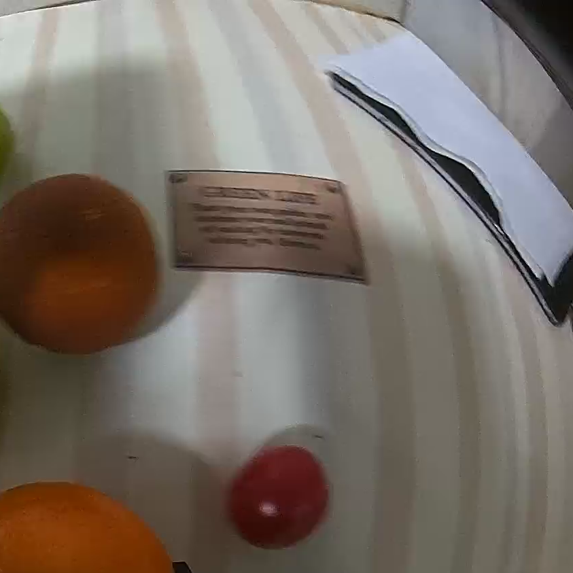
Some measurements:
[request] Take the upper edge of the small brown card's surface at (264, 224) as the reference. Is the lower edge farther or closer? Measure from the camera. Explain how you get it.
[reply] Normal (right, down, forward): (0.20, -0.45, -0.87)
Result: closer
